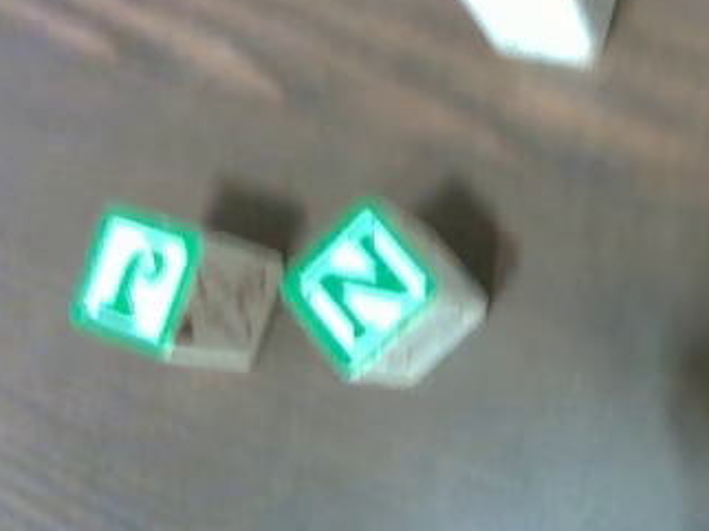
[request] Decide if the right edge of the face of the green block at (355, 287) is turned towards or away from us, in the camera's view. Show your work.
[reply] Normal (right, down, forward): [-0.49, -0.21, -0.85]
Result: towards us
